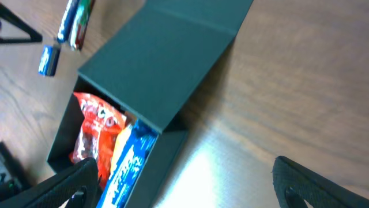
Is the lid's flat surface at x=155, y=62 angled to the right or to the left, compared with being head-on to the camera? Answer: To the left
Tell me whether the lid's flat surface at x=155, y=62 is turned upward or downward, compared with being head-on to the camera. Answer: Upward
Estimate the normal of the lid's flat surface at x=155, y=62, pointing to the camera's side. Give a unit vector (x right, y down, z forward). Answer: (-0.21, -0.46, -0.86)
